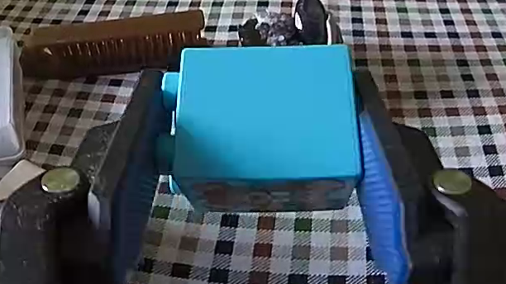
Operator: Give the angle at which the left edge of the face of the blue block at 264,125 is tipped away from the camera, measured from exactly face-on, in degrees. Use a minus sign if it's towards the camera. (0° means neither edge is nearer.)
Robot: 3
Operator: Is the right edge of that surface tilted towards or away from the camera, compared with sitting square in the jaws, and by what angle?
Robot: Towards by 5°.
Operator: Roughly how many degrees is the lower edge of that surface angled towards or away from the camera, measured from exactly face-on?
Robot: Towards by 22°.
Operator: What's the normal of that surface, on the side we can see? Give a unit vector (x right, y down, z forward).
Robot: [-0.07, -0.35, -0.93]
